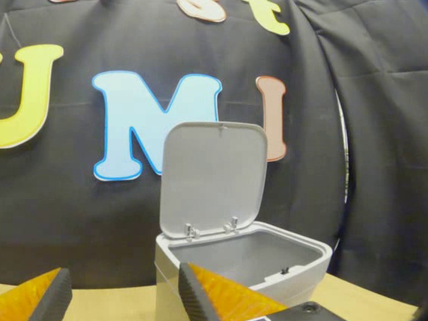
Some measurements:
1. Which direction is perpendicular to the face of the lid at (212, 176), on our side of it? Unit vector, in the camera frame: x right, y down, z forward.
[0.51, 0.09, -0.86]
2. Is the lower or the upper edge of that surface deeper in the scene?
lower
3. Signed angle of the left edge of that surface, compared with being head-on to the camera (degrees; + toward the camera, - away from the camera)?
31
